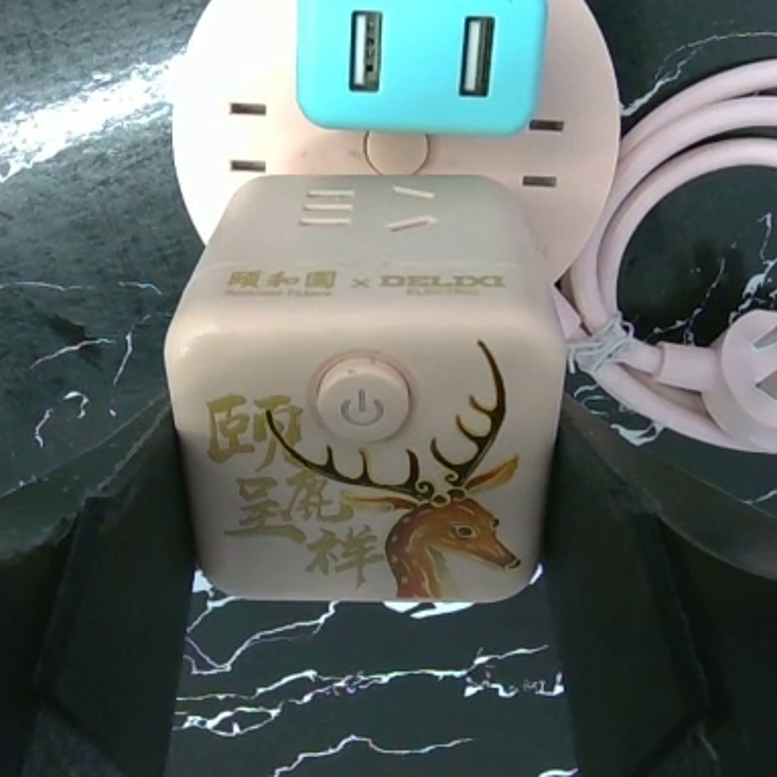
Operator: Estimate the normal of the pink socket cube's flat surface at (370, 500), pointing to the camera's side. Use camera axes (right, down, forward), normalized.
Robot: (-0.01, 0.54, -0.84)
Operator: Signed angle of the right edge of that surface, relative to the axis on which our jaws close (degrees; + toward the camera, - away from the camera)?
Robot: 1
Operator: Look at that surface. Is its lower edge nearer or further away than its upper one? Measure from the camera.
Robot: further away
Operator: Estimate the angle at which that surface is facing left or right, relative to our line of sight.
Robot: left by 2 degrees
